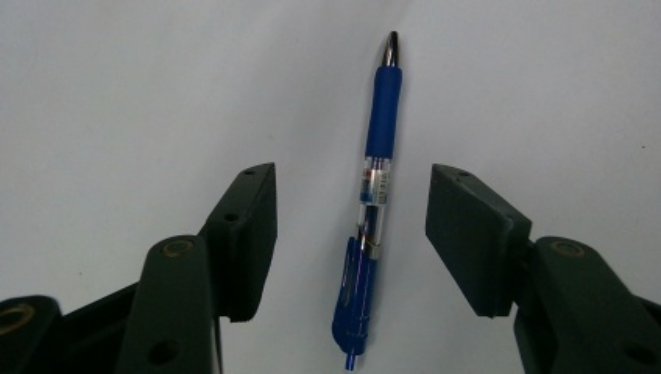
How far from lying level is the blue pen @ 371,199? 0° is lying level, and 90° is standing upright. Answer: 1°
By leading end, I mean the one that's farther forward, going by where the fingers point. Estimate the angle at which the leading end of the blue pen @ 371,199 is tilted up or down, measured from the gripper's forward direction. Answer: 75° up
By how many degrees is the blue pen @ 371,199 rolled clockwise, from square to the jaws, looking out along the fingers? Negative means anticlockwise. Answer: 9
